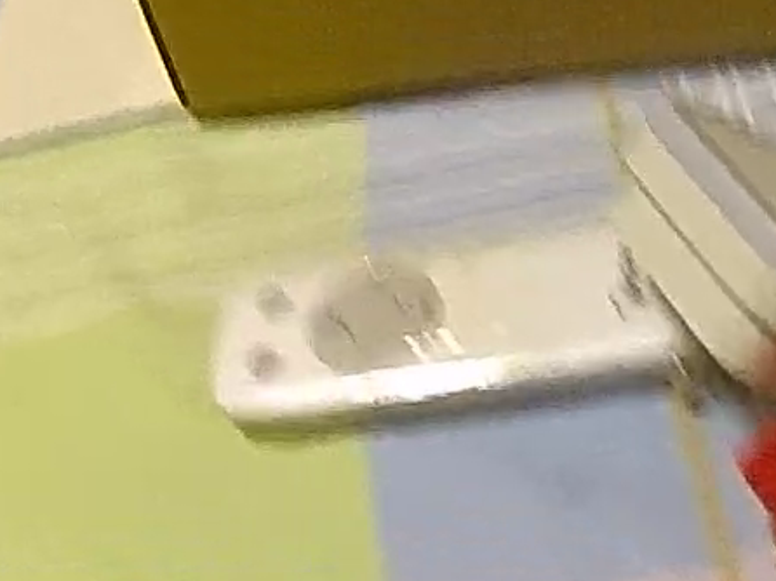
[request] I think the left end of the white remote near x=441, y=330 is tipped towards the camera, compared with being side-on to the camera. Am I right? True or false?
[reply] False.
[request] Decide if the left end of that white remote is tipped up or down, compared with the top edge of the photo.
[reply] Down.
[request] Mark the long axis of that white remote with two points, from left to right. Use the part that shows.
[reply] x=211, y=368 and x=673, y=292
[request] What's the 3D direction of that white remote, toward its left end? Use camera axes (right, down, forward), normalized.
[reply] x=-0.97, y=0.16, z=0.21
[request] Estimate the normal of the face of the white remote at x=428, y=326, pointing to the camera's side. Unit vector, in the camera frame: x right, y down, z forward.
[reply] x=-0.26, y=-0.62, z=-0.74
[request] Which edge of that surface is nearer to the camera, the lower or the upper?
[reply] The lower edge.
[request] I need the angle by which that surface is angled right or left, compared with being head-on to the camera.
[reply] Left by 18 degrees.
